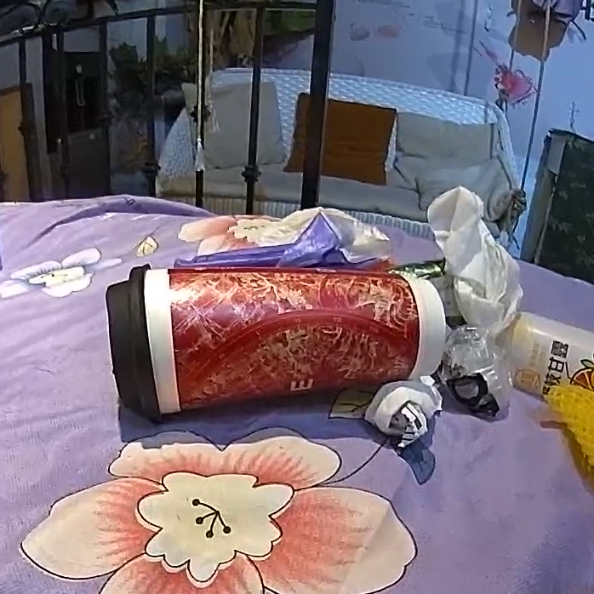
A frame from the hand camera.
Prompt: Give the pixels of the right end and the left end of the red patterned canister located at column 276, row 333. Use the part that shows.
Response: column 443, row 325 and column 110, row 353

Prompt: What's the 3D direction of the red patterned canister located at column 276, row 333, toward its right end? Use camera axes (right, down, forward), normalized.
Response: [0.96, -0.07, 0.25]

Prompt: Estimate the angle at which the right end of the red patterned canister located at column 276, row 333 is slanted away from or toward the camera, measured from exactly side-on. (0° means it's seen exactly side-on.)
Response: 14 deg away

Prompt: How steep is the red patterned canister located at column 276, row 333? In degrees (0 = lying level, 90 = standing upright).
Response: 2 deg

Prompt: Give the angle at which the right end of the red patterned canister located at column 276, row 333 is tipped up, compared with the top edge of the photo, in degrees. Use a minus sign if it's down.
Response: 5

